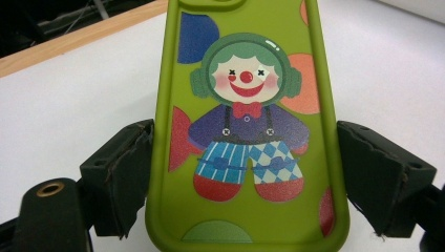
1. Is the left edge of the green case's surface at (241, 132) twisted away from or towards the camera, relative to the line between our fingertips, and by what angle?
0°.
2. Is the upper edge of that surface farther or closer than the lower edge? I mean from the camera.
Farther.
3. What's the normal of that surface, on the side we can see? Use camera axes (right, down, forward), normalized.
[0.00, -0.31, -0.95]
